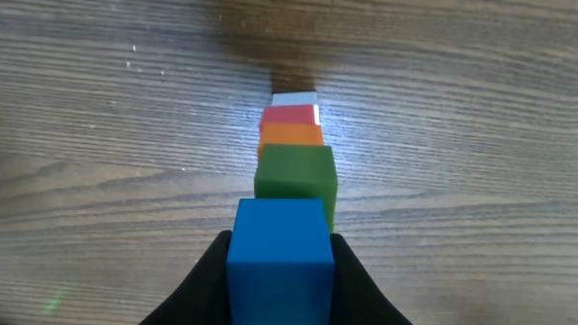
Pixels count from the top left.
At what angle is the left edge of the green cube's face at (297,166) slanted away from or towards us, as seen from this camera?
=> away from us by 1°
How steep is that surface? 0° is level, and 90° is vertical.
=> 73°
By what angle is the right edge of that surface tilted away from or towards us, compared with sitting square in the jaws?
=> towards us by 3°
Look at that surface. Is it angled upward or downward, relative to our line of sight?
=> upward
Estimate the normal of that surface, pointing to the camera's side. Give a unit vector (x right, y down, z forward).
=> (-0.03, -0.72, -0.69)
